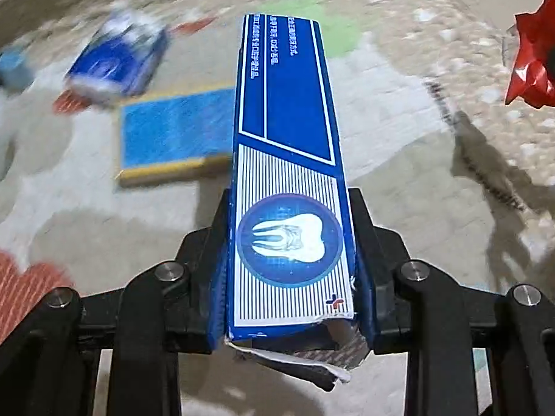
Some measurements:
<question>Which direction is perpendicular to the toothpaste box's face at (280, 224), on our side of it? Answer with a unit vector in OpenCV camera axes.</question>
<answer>x=0.03, y=-0.48, z=-0.88</answer>
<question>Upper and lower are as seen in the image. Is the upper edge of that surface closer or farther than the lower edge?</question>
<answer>farther</answer>
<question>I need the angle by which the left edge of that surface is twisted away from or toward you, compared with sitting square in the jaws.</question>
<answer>toward by 3 deg</answer>
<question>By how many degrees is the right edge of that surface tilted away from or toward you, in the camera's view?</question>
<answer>away by 2 deg</answer>
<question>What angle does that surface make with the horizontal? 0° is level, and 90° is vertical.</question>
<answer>10 deg</answer>
